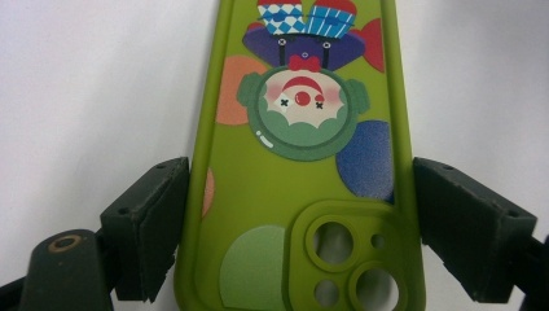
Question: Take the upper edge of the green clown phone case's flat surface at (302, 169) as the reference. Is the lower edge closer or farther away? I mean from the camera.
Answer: closer

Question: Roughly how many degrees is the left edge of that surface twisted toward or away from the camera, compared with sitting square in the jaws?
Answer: toward the camera by 1 deg

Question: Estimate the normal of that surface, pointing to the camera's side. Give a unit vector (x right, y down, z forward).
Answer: [0.01, -0.33, -0.94]

